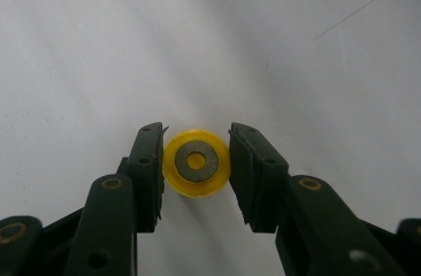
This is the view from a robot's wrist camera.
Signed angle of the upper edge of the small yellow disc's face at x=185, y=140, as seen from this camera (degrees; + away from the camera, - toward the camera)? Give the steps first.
Normal (right, down, forward): x=0.11, y=0.07, z=-0.99
Result: -5

